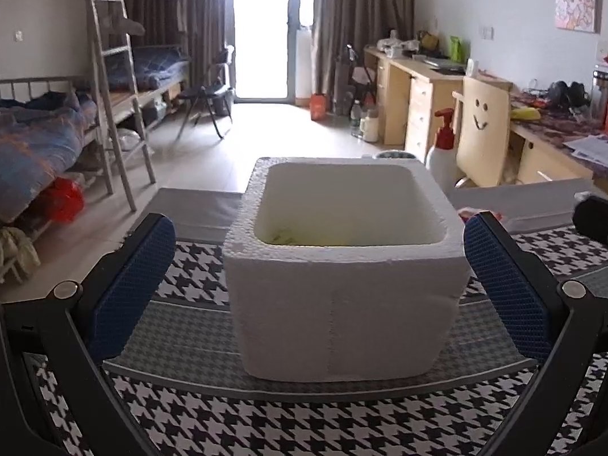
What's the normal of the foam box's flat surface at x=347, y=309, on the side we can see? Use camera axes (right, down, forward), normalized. [-0.07, 0.57, -0.82]
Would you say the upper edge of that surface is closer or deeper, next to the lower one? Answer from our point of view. Closer.
